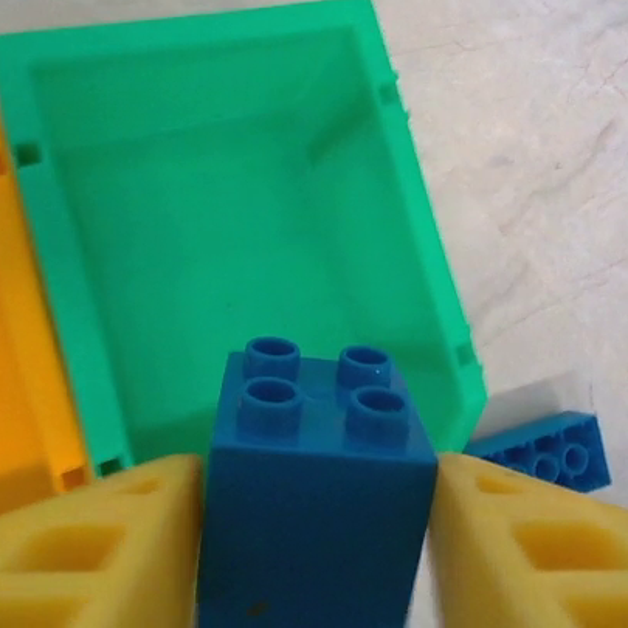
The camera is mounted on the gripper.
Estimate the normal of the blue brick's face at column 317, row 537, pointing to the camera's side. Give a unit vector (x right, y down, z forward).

x=0.07, y=0.35, z=-0.93

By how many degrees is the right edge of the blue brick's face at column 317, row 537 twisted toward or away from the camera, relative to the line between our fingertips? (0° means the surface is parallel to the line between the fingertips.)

4° away from the camera

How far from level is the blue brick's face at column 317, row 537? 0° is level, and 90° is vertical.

25°

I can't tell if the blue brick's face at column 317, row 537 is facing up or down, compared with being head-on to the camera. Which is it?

down

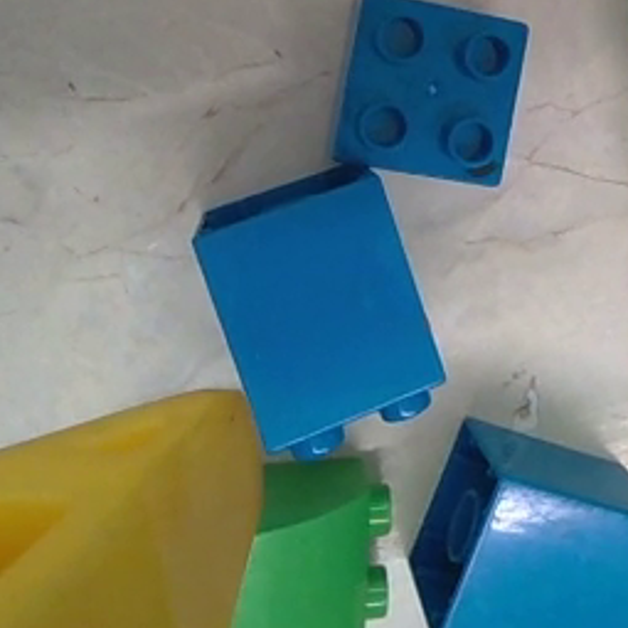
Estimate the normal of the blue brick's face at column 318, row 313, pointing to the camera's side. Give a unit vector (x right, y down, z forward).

x=0.03, y=0.21, z=-0.98

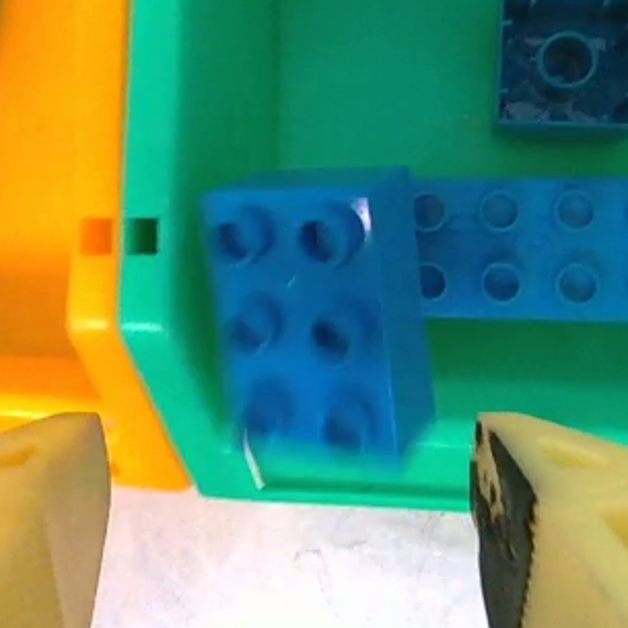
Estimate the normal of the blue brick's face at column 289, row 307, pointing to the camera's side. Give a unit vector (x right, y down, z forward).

x=-0.27, y=0.34, z=-0.90

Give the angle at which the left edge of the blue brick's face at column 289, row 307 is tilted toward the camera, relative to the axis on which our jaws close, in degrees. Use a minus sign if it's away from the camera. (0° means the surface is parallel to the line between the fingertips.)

-18

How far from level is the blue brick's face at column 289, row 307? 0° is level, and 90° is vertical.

16°

